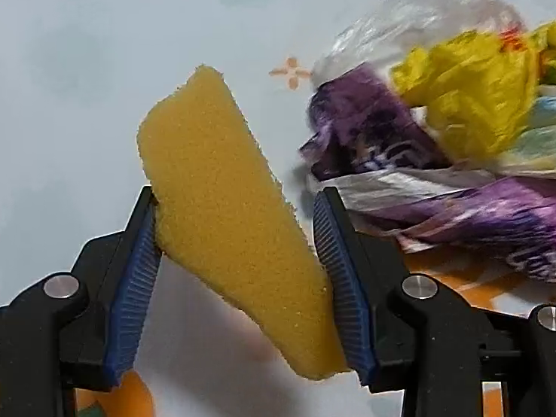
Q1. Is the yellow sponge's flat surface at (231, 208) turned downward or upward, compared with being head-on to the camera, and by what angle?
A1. upward by 12 degrees

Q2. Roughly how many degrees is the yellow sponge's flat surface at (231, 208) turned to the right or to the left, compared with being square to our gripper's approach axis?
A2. to the left by 1 degree

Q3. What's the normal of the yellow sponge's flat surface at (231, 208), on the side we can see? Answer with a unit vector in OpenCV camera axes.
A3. (0.08, -0.20, -0.98)

